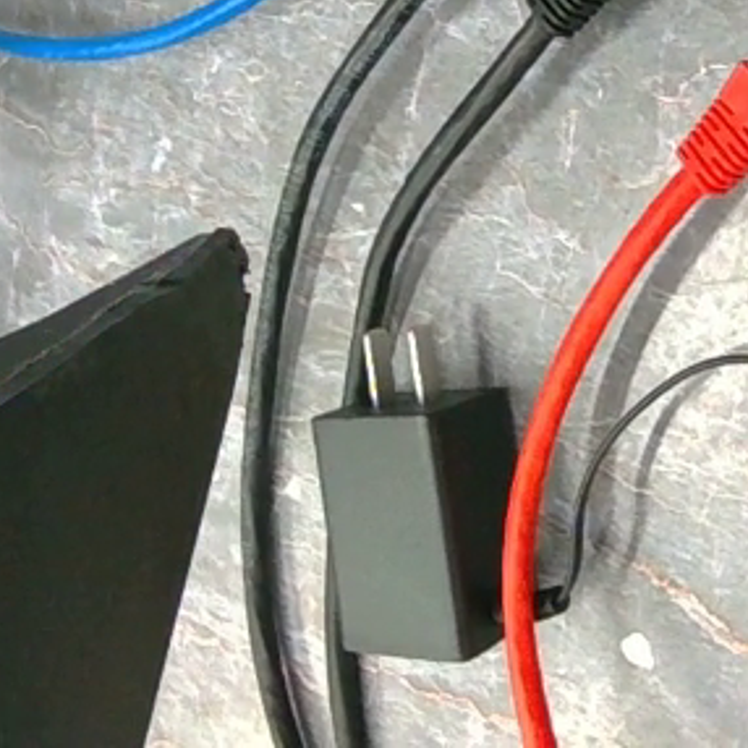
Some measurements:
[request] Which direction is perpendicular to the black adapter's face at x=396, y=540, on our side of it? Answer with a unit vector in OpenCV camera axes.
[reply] [-0.66, 0.20, -0.72]
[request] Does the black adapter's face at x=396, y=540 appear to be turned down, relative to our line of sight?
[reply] Yes.
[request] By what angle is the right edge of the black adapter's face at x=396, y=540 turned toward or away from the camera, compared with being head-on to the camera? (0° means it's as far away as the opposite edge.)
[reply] 43° toward.
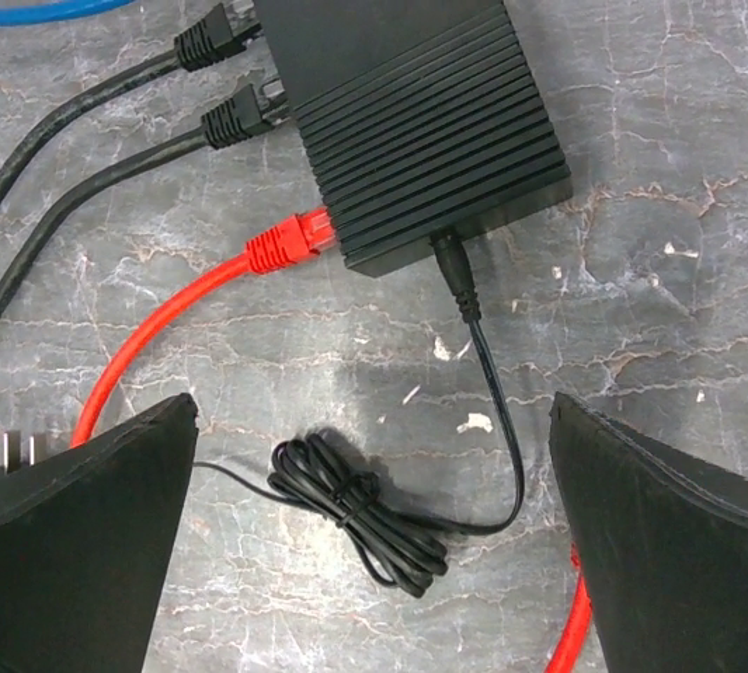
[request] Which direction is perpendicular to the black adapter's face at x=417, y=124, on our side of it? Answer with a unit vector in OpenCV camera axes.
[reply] [-0.30, 0.02, -0.95]
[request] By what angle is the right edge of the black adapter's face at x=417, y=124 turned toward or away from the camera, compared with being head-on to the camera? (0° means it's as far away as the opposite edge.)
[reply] 14° toward.
